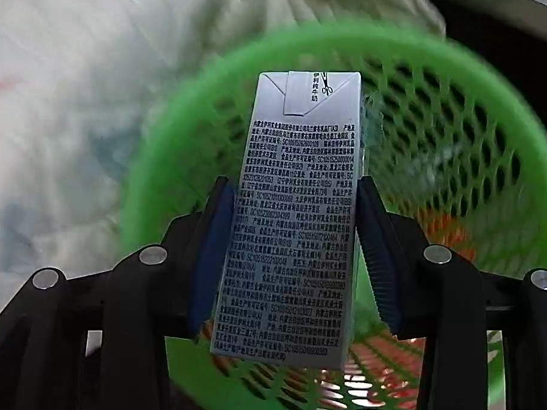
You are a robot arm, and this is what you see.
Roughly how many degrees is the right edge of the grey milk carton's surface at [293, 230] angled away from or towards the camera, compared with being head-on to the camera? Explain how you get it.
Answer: Normal (right, down, forward): (-0.14, -0.27, -0.95)
Result: 5 deg towards
